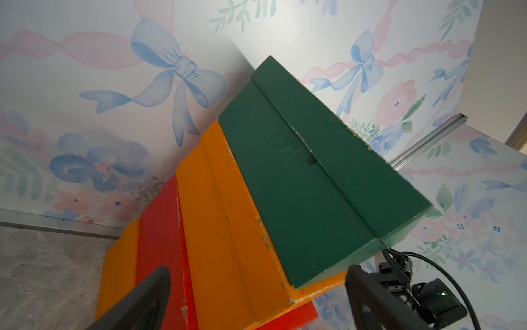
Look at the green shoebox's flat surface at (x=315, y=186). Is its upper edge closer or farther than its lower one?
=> farther
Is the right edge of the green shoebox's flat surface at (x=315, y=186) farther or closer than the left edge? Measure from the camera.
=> closer
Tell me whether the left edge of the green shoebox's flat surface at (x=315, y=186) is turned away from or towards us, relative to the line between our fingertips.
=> away from us
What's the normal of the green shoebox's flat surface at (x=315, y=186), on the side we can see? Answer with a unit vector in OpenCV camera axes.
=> [-0.57, -0.32, -0.75]
